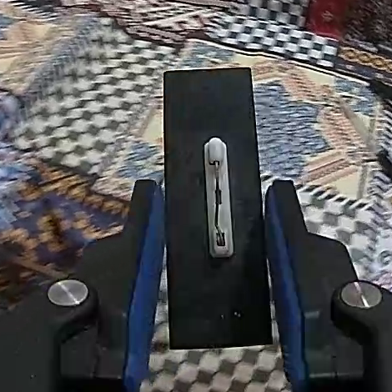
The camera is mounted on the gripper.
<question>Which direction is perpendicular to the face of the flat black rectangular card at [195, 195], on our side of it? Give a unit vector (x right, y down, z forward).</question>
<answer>[-0.09, -0.30, -0.95]</answer>
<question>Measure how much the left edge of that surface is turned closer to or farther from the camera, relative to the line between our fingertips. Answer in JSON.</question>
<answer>{"direction": "farther", "degrees": 4}</answer>
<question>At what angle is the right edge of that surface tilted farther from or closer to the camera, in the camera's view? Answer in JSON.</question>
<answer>{"direction": "closer", "degrees": 5}</answer>
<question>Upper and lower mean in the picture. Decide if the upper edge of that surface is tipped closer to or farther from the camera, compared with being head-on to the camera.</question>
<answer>farther</answer>
